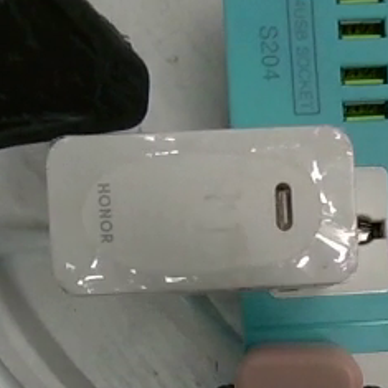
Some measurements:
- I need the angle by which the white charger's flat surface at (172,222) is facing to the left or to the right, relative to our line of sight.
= 16 deg left
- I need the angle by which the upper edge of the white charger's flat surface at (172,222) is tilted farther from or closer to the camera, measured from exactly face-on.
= 5 deg farther
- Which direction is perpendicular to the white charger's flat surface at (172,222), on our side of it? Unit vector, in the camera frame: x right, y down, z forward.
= (-0.24, -0.12, -0.96)
